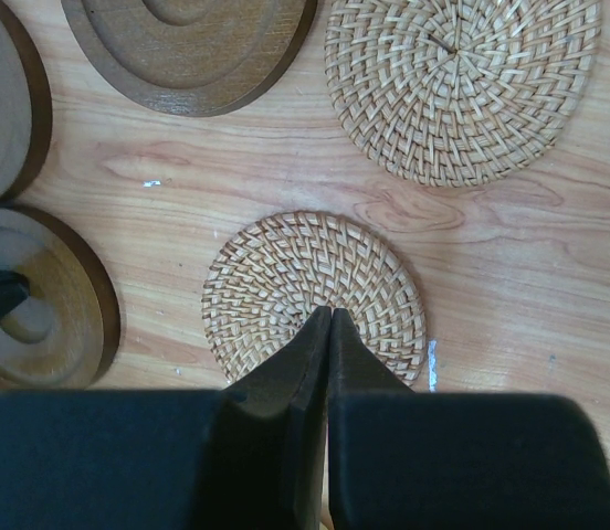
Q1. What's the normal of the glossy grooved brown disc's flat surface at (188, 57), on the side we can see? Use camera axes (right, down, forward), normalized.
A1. (-0.32, 0.23, -0.92)

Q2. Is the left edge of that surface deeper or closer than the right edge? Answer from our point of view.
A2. Deeper.

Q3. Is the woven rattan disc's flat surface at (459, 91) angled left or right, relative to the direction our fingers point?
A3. Left.

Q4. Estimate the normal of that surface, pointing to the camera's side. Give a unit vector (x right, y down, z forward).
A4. (-0.33, 0.24, -0.91)

